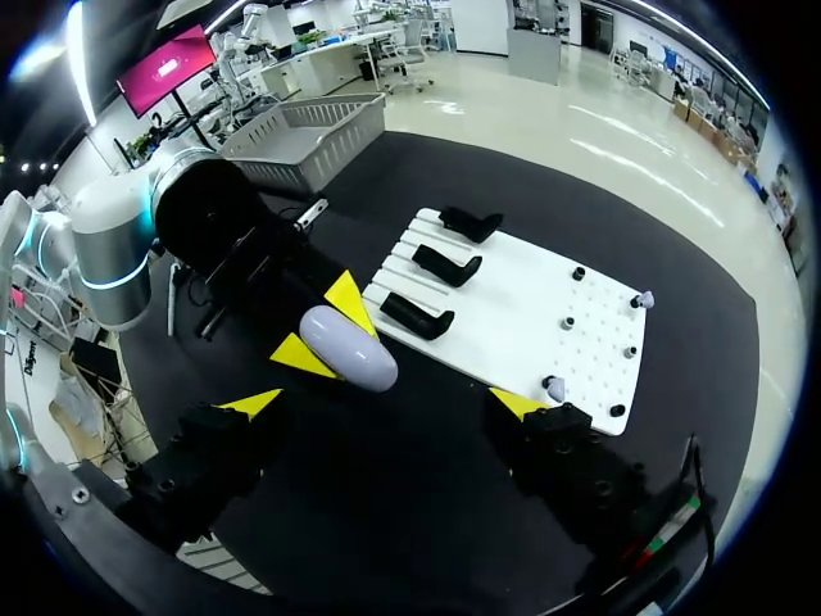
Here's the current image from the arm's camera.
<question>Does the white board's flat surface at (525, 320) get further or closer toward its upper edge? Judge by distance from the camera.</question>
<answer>further</answer>
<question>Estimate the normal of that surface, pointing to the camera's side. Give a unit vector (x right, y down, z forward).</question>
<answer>(-0.13, -0.43, -0.89)</answer>
